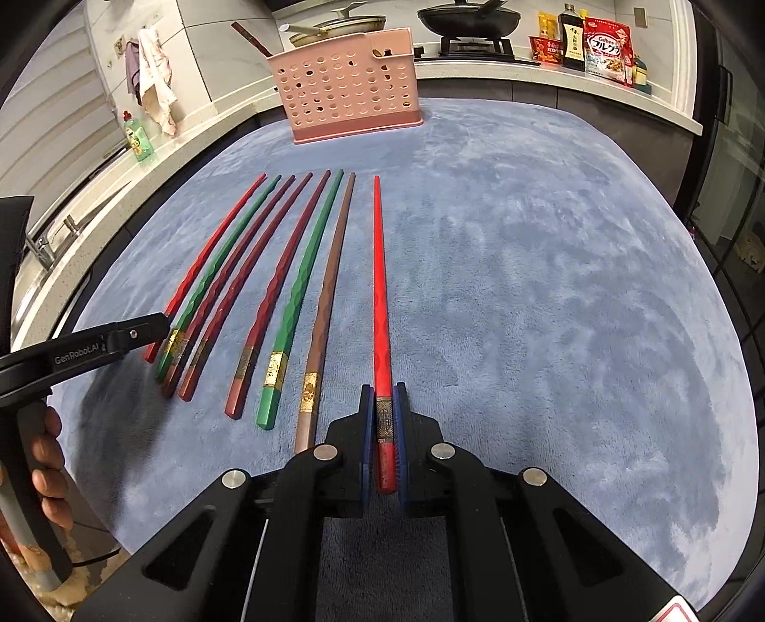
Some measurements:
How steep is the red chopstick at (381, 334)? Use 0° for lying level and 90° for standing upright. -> 2°
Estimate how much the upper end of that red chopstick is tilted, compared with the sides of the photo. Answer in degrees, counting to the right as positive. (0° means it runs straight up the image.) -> -2
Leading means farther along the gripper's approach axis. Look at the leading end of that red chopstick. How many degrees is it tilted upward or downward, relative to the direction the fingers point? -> 37° up
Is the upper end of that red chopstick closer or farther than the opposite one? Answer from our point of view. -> farther
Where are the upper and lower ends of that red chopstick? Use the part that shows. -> (376, 175) and (386, 493)
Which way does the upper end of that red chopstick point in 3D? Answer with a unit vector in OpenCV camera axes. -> x=-0.03, y=-0.77, z=0.64
